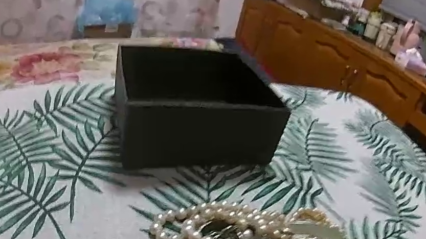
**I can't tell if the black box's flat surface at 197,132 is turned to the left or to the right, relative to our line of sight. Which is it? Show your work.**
Normal (right, down, forward): (0.29, 0.55, -0.78)
Result: To the right

